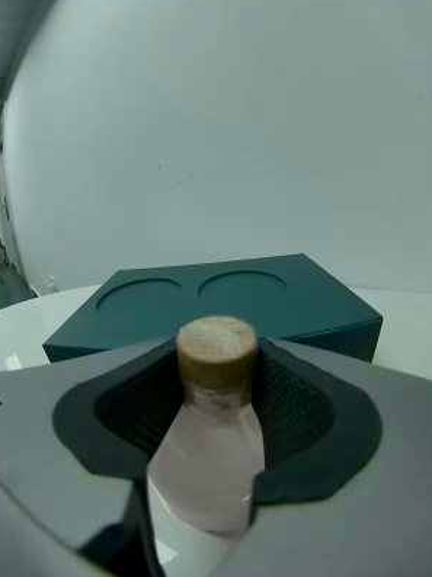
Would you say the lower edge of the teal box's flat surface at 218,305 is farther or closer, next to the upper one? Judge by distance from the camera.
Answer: closer
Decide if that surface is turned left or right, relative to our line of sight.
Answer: left
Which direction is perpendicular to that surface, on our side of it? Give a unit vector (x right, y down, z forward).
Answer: (-0.09, -0.89, -0.45)
